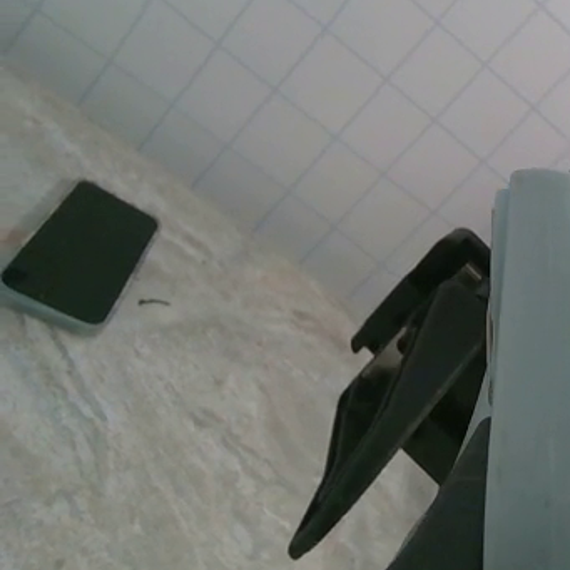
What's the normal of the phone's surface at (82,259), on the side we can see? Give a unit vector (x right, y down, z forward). [0.53, -0.62, -0.58]
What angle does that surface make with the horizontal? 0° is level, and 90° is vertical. 1°.
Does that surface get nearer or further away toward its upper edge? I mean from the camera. Further away.
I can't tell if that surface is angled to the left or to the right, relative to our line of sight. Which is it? To the right.
